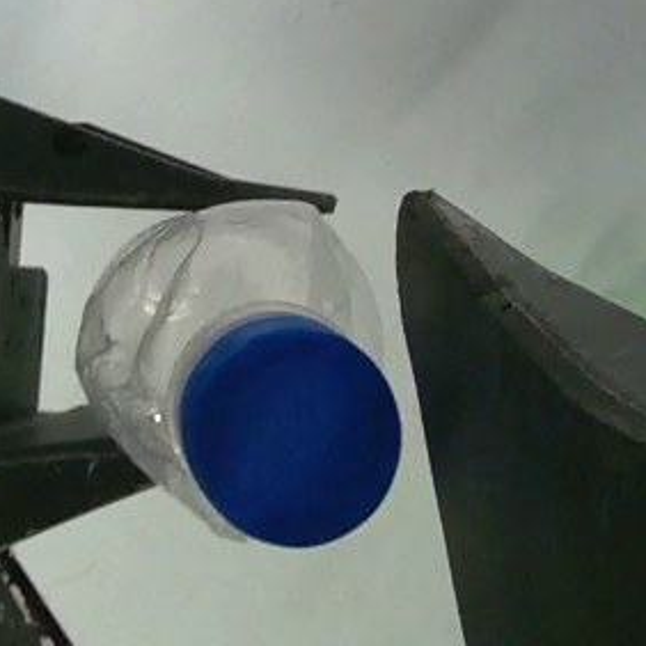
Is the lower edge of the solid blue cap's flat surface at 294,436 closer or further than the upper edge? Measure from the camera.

further

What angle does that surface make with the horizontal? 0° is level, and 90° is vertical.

39 deg

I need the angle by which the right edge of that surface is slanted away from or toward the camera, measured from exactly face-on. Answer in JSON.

{"direction": "away", "degrees": 7}

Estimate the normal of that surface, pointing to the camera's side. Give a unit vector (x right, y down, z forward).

(0.15, 0.14, -0.98)

